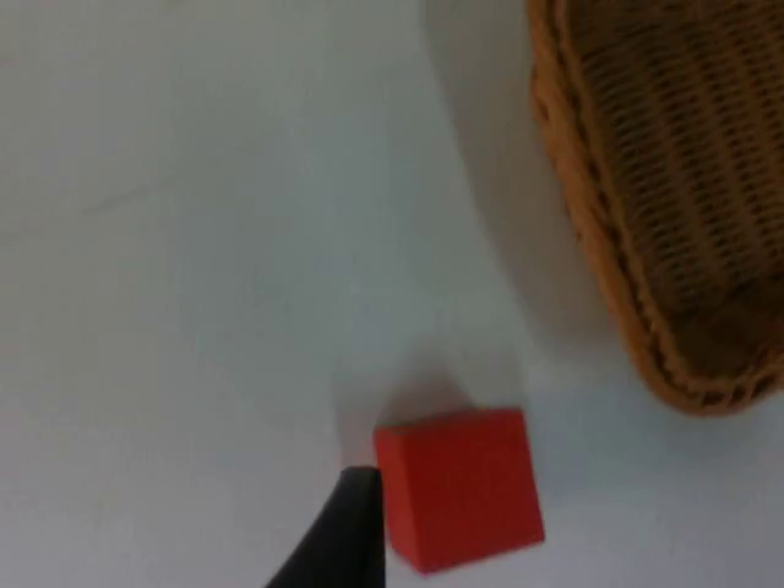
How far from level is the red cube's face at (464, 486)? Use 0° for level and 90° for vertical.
0°

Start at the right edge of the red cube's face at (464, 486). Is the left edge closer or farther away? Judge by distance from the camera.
closer

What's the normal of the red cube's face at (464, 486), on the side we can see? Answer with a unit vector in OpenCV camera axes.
x=0.22, y=-0.18, z=-0.96

